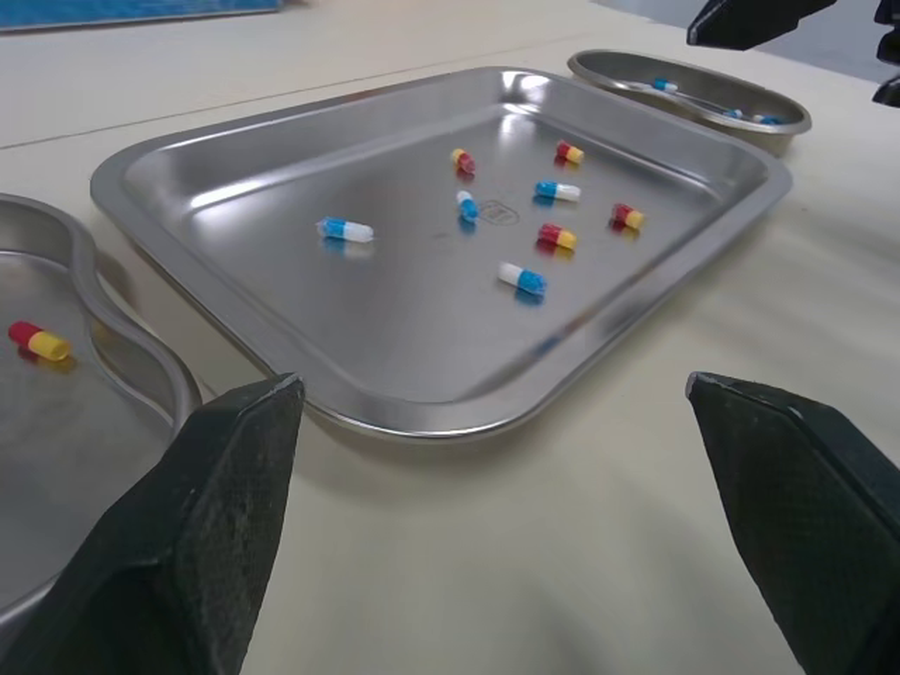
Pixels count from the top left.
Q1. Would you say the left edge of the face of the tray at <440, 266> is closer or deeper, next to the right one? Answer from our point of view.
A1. closer

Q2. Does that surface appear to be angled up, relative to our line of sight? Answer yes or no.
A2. yes

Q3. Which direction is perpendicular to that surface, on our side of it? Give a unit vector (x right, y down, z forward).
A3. (0.11, -0.74, -0.66)

